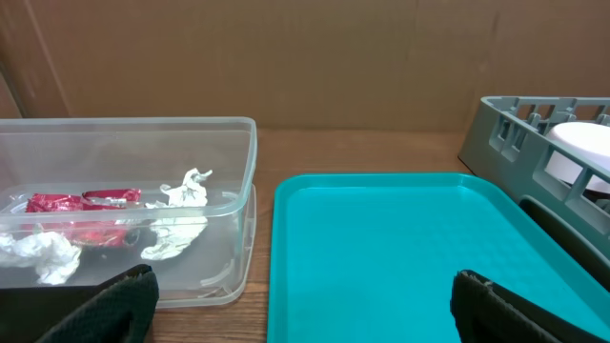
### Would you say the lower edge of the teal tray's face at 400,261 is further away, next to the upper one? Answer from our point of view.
no

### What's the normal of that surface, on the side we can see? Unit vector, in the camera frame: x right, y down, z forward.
[0.02, -0.86, -0.51]

